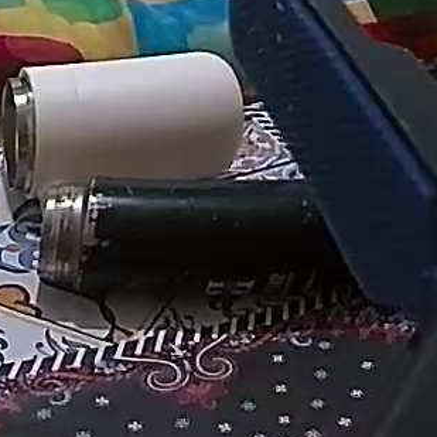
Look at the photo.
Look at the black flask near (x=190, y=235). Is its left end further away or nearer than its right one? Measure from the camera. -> Nearer
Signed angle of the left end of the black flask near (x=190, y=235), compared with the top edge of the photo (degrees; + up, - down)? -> -4
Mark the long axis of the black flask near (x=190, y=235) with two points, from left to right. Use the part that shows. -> (x=29, y=240) and (x=350, y=217)
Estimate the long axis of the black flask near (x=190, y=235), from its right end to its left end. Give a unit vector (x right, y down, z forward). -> [-0.97, 0.03, -0.23]
